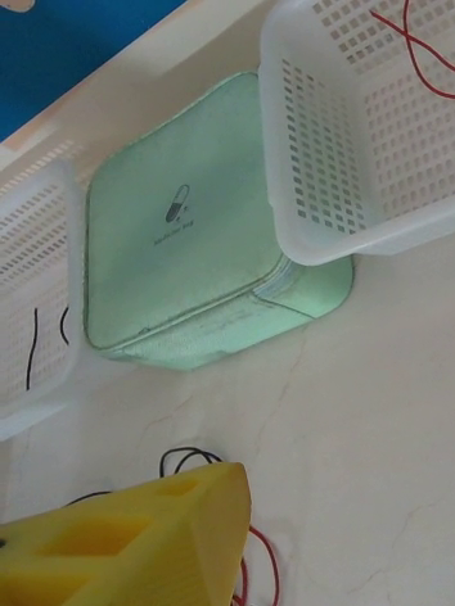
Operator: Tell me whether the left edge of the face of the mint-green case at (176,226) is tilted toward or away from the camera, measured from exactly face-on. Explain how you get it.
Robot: Normal (right, down, forward): (-0.70, -0.25, -0.67)
Result: Away
